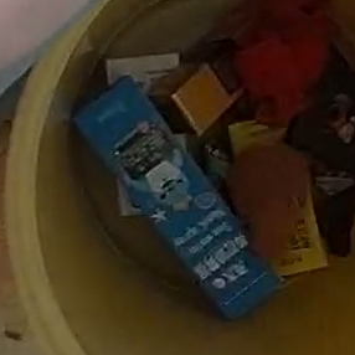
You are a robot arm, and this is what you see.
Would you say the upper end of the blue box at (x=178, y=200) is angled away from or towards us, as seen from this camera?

Towards

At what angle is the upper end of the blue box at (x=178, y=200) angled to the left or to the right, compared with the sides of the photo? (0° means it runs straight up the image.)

Left by 37 deg

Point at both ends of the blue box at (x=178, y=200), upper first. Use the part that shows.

(x=101, y=93) and (x=258, y=305)

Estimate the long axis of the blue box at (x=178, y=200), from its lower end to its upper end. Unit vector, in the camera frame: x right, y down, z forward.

(-0.58, -0.79, -0.19)

